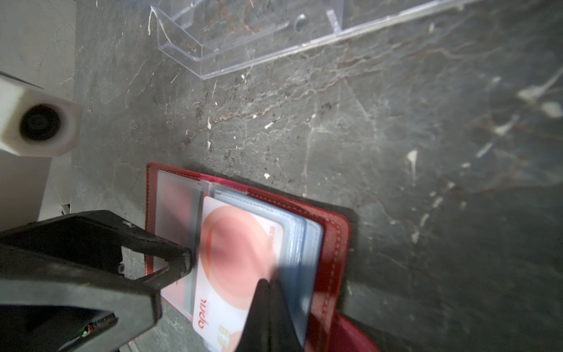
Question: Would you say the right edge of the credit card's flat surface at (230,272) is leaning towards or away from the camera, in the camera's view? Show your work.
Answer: Normal (right, down, forward): x=-0.51, y=0.02, z=-0.86
Result: Towards the camera.

